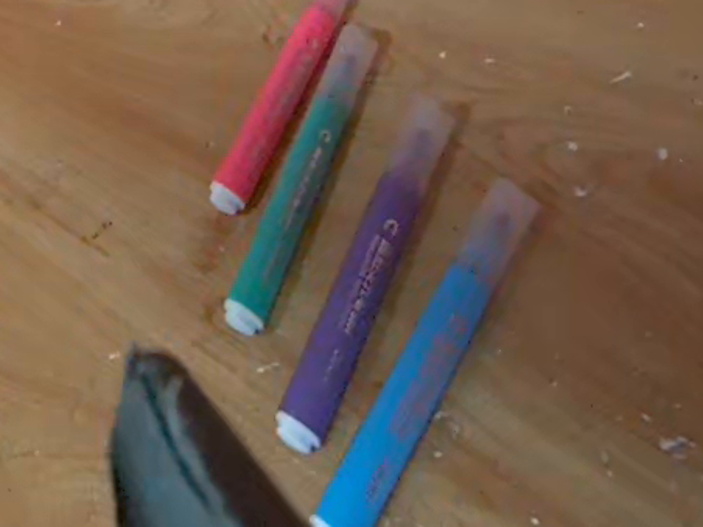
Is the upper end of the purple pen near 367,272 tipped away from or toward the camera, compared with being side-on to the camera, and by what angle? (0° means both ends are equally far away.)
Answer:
Away by 21 degrees.
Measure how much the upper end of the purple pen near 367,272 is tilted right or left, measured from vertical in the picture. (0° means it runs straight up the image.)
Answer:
Right by 23 degrees.
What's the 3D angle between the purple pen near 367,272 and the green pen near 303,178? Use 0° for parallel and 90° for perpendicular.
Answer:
3 degrees.
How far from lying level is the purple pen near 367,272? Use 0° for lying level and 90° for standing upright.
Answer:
0 degrees.
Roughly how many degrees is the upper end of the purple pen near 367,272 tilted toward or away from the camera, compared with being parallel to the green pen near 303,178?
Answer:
Toward by 2 degrees.
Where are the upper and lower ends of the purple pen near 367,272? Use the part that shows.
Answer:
440,103 and 291,447
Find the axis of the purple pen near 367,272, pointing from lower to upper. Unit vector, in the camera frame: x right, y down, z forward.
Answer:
x=0.43, y=-0.83, z=0.34
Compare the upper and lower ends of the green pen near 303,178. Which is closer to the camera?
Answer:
Lower.
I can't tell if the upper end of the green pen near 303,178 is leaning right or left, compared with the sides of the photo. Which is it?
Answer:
Right.
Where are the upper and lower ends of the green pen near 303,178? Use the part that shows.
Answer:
366,29 and 239,331
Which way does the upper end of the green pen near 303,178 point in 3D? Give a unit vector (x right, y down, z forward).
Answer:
x=0.39, y=-0.84, z=0.38
